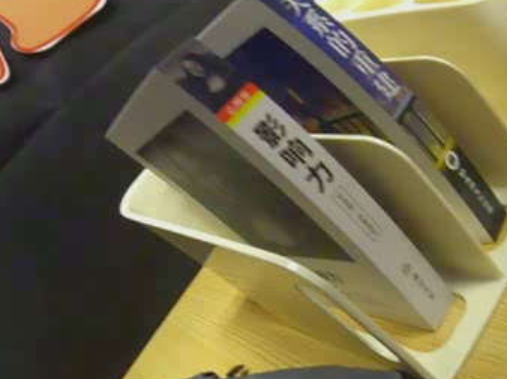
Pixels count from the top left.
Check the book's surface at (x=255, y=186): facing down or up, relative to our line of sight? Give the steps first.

Normal (right, down, forward): x=-0.60, y=0.71, z=-0.37
Result: down

